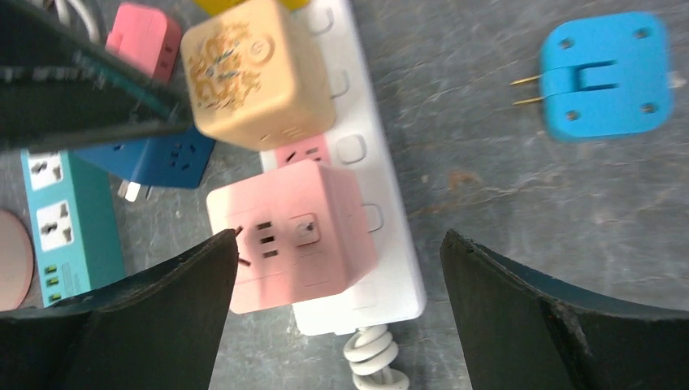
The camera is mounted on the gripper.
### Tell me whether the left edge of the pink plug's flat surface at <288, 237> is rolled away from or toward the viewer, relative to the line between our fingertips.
away

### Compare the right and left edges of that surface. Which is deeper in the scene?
left

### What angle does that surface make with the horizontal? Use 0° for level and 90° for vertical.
2 degrees

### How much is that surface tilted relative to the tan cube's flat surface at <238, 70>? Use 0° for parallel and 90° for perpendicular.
2 degrees

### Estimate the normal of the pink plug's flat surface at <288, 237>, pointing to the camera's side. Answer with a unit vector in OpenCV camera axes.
[-0.22, -0.02, -0.97]

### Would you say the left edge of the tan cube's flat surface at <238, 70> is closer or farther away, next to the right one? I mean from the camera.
farther away

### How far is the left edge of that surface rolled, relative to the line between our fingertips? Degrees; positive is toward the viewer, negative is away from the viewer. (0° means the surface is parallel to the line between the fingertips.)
-15

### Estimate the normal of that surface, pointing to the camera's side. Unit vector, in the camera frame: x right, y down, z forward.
[-0.26, -0.04, -0.96]

